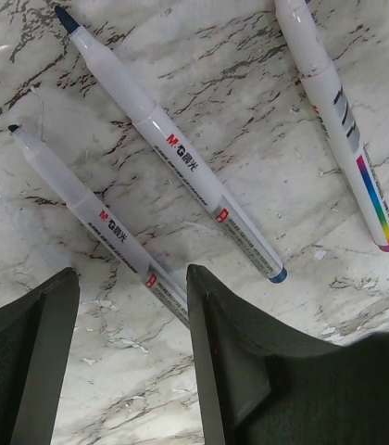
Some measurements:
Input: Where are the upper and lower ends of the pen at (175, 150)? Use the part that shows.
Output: (55, 7) and (283, 280)
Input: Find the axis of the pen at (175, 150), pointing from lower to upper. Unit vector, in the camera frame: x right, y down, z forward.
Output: (-0.55, -0.60, -0.58)
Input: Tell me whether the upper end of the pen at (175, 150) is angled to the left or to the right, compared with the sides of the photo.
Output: to the left
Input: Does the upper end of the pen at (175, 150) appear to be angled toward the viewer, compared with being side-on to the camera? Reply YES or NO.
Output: YES
